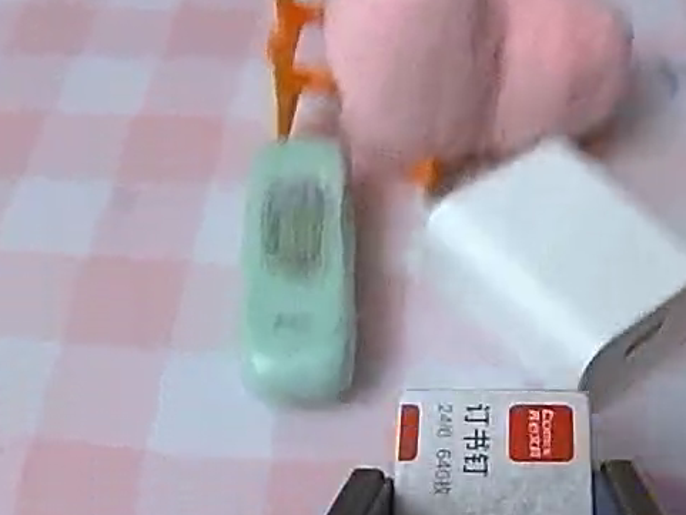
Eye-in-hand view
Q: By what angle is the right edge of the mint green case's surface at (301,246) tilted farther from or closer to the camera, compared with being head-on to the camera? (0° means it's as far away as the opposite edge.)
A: 6 deg closer.
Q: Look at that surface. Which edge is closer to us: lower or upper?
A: Lower.
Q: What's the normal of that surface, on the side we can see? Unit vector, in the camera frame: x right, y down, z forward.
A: x=-0.05, y=-0.65, z=-0.76
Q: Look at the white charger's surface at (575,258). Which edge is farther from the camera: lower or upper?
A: Upper.
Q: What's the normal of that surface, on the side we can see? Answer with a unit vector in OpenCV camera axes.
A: x=-0.04, y=-0.64, z=-0.77
